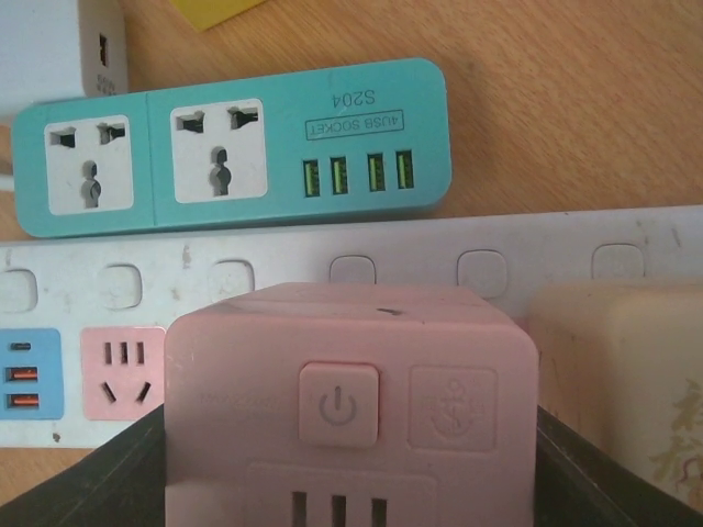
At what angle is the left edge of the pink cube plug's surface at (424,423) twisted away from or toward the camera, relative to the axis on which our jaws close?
6 deg away.
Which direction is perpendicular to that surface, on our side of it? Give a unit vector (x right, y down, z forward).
x=-0.11, y=0.03, z=-0.99
